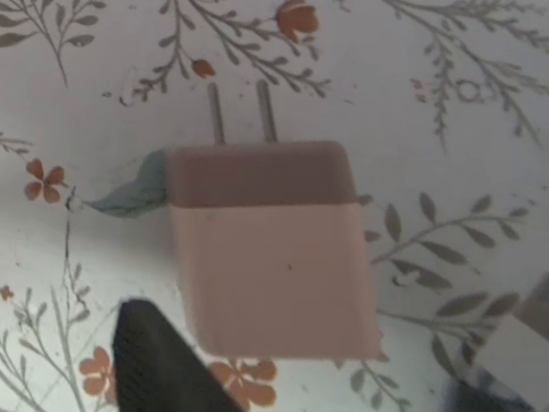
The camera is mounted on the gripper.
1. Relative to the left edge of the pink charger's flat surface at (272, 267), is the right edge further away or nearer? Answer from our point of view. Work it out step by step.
Normal (right, down, forward): (0.27, 0.20, -0.94)
Result: Further away.
